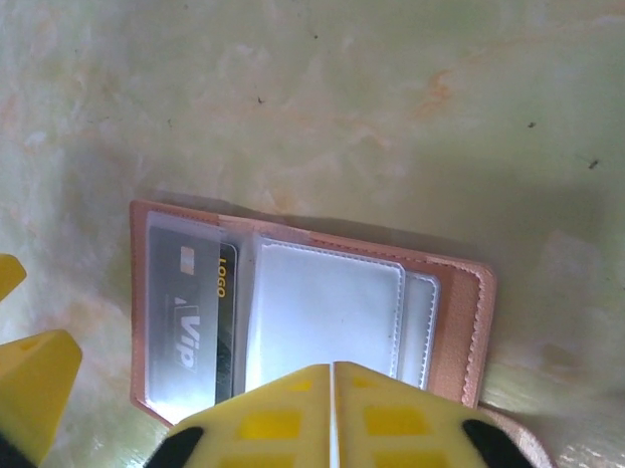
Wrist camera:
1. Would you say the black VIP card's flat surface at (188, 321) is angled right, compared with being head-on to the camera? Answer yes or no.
No
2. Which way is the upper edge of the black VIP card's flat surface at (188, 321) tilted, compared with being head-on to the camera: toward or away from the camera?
Toward
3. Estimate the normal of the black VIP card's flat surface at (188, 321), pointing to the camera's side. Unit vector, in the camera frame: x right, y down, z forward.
(-0.57, 0.12, -0.81)
